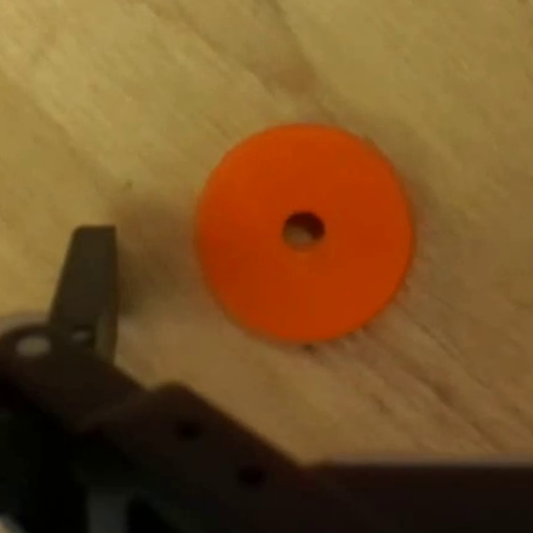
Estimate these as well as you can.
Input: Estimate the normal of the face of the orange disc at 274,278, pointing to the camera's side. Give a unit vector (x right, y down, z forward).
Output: (-0.03, 0.19, -0.98)
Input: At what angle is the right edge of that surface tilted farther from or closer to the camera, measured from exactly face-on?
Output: Closer to the camera by 1°.
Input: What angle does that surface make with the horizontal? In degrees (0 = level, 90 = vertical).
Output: 2°.
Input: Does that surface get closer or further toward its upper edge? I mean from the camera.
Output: Closer.
